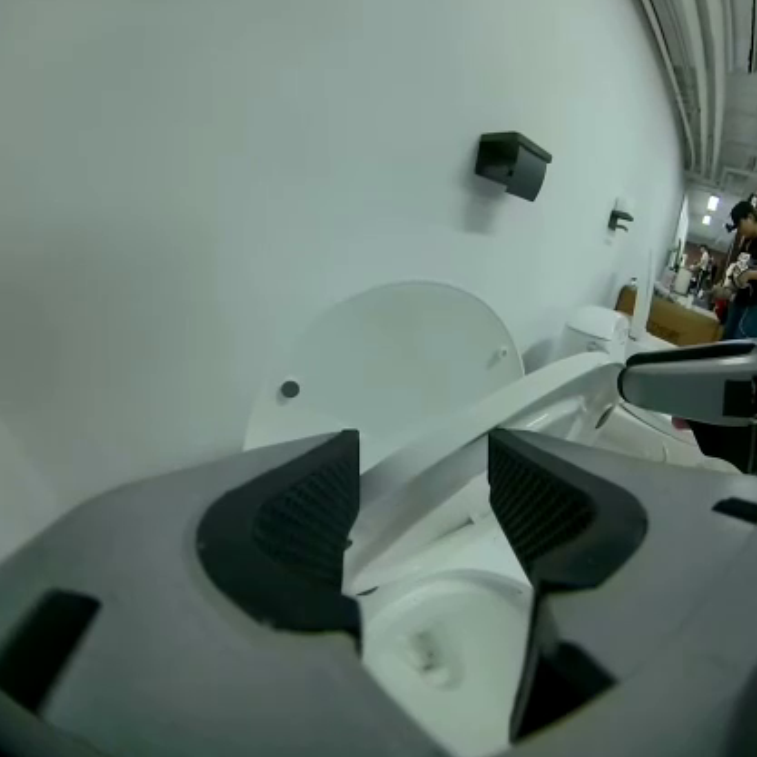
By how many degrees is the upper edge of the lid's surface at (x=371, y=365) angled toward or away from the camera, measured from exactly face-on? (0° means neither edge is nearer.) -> 23 deg toward.
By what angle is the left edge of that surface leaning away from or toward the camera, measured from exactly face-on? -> 25 deg toward.
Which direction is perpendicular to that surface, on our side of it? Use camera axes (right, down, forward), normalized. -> (0.41, 0.40, -0.82)
